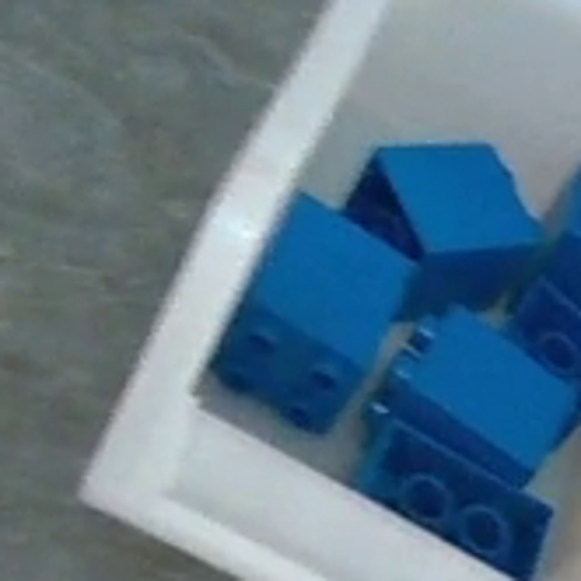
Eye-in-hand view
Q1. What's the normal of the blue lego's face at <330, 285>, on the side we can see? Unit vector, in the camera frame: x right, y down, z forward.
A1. x=0.31, y=-0.56, z=-0.77

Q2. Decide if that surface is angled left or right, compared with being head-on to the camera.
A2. right

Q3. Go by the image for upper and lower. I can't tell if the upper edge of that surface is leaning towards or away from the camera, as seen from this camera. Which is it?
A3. away

